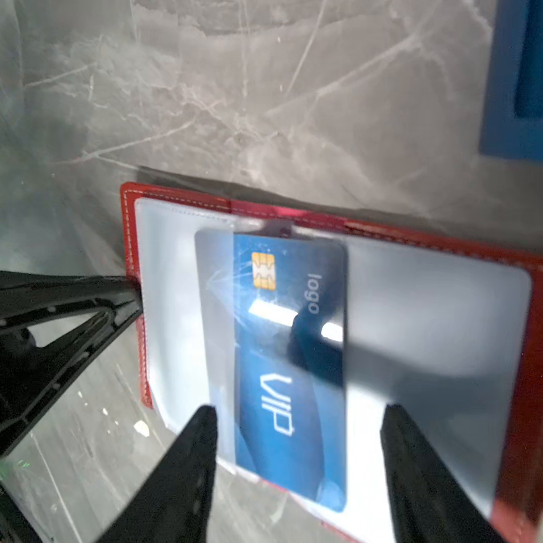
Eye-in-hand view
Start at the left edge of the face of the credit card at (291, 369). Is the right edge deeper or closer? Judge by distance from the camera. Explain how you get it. Normal (right, down, forward): (-0.52, 0.27, -0.81)
Result: closer
